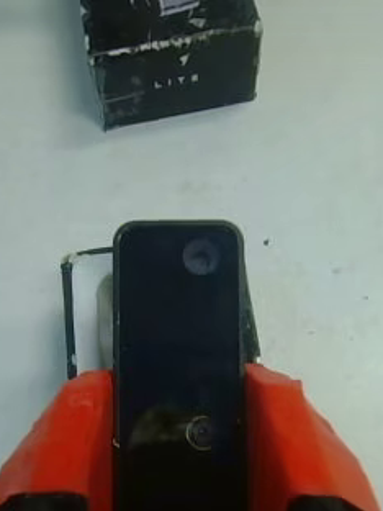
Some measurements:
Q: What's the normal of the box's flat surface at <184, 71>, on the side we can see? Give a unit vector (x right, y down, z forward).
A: x=0.20, y=0.76, z=-0.62
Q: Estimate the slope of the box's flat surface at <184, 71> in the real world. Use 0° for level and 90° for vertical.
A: 86 degrees
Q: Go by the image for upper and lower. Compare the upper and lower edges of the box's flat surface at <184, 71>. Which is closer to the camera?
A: The upper edge
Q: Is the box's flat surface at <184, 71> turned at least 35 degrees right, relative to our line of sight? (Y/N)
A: N
